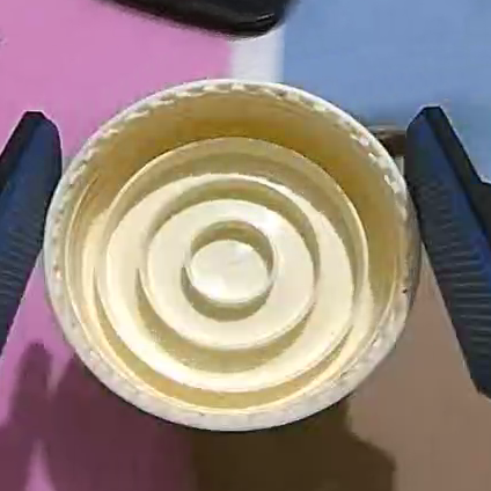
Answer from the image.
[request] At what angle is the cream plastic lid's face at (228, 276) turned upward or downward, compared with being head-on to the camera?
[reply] 11° up
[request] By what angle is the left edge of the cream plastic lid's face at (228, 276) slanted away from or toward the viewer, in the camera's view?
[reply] 1° away
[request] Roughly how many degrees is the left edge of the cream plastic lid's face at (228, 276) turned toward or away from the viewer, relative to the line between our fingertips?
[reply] 2° away
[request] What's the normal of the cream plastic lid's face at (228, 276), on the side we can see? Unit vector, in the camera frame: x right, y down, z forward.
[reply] (0.00, -0.22, -0.97)
